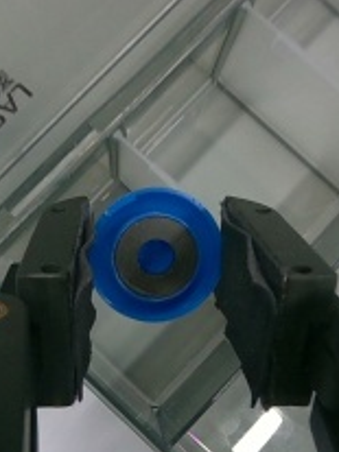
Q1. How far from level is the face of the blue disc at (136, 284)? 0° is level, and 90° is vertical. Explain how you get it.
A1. Normal (right, down, forward): [0.09, 0.09, -0.99]
Up: [0.09, -0.16, -0.98]
Result: 14°

